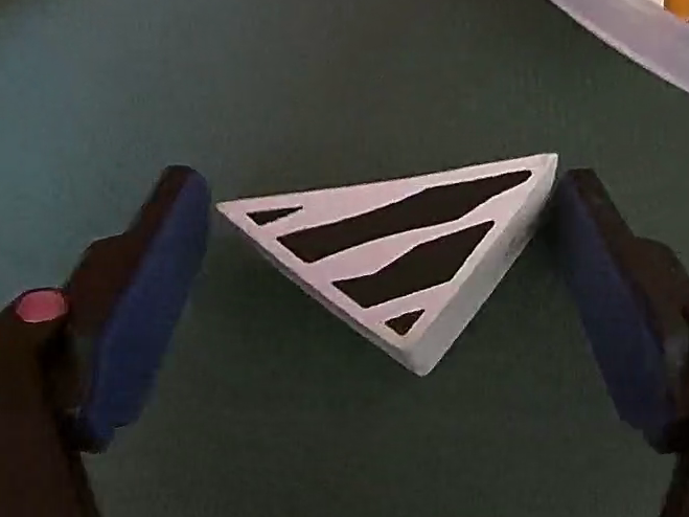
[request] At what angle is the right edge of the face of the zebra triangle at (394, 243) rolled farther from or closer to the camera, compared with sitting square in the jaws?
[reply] 7 degrees closer to the camera
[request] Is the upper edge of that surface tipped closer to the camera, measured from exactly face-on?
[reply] No
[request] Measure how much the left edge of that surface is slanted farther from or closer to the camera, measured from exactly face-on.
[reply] 6 degrees farther from the camera
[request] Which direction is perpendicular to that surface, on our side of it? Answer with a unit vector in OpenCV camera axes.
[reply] (-0.16, -0.36, -0.92)
